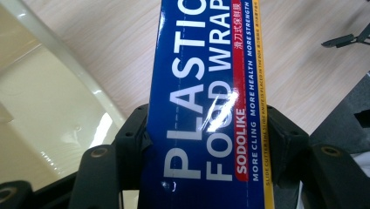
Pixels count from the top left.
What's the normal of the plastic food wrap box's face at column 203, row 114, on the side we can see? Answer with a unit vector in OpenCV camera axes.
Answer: [0.00, -0.30, -0.96]
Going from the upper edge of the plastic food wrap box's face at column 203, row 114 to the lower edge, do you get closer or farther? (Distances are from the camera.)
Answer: closer
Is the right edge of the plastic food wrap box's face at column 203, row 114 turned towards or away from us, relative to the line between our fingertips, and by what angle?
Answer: 0 deg
